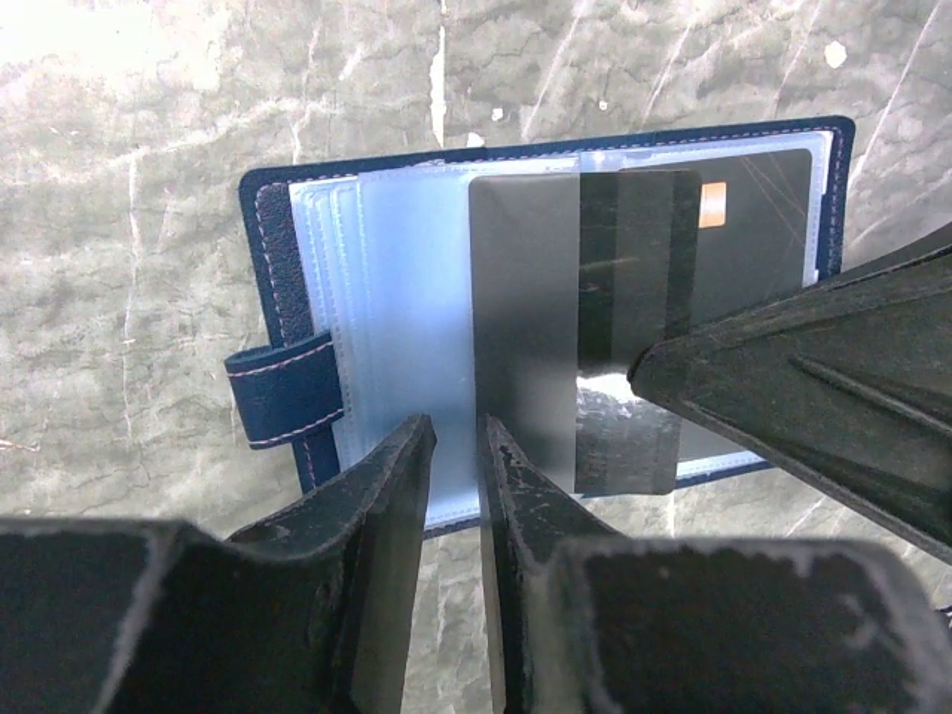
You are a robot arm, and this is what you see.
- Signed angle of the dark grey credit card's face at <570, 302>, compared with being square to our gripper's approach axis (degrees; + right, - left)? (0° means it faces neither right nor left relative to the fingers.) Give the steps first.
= Normal (right, down, forward): (0.22, 0.31, -0.93)
Fingers: (0.01, -0.76, 0.65)
Result: 16
